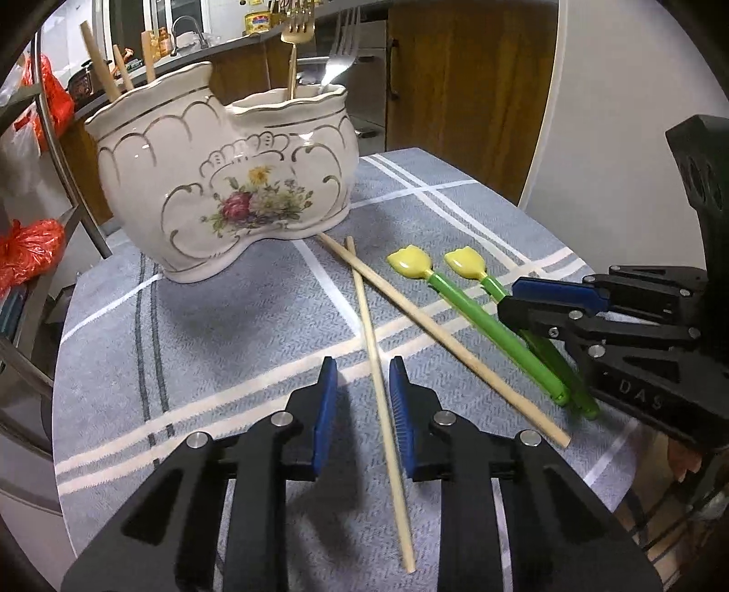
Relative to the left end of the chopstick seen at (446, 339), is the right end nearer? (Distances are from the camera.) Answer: Yep.
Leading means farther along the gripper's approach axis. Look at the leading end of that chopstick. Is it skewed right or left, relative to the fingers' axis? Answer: Left.
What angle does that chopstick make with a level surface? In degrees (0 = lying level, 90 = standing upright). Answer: 1 degree.
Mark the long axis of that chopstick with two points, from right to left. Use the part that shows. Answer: (566, 446) and (318, 233)
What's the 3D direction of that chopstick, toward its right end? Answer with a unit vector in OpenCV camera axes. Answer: (0.66, 0.59, -0.47)
